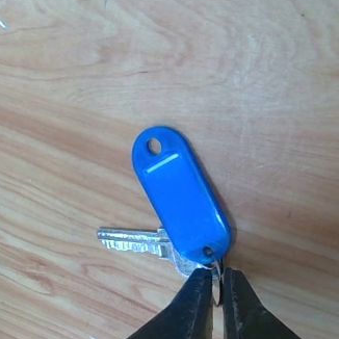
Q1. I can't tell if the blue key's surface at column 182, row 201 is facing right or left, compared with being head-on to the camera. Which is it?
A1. Left

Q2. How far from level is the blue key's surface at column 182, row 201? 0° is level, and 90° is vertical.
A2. 10°

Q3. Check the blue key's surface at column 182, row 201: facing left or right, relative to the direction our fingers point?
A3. Left

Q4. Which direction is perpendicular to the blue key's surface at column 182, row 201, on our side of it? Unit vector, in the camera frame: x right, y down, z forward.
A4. [-0.40, 0.12, -0.91]

